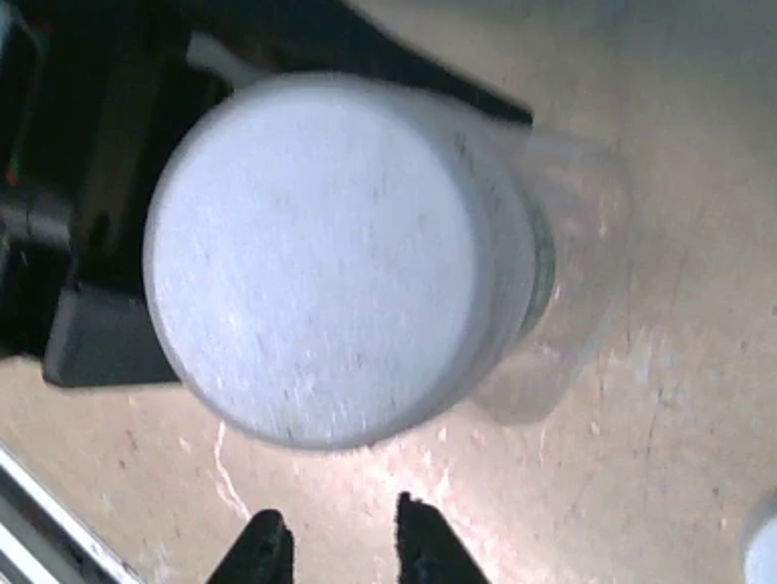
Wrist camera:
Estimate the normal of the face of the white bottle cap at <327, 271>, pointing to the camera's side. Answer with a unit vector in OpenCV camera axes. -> (-0.26, 0.10, -0.96)
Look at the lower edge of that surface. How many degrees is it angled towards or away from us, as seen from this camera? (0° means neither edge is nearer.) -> 5 deg away
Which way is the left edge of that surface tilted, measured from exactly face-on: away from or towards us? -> away
